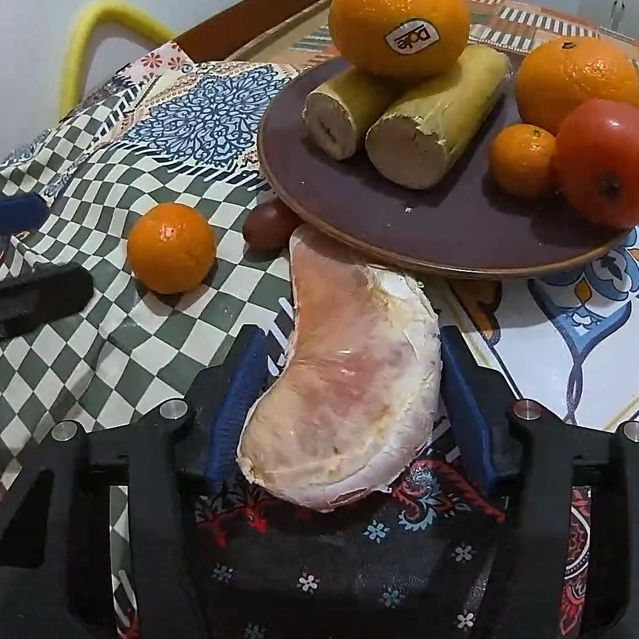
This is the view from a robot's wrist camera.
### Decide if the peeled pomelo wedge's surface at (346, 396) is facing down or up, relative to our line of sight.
Up.

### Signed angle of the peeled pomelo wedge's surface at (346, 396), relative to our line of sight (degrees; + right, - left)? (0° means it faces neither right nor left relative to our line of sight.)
-5

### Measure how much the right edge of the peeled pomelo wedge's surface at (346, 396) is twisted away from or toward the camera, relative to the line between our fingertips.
Toward by 4°.

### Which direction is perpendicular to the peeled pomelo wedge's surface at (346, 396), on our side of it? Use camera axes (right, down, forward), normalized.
(-0.12, -0.66, -0.74)

